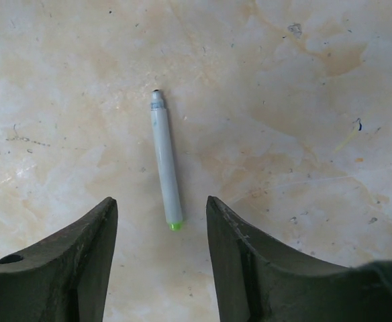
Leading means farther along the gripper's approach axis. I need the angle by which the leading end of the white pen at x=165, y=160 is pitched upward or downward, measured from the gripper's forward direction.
up by 54°
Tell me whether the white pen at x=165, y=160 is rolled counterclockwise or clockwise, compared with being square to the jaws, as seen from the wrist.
CCW
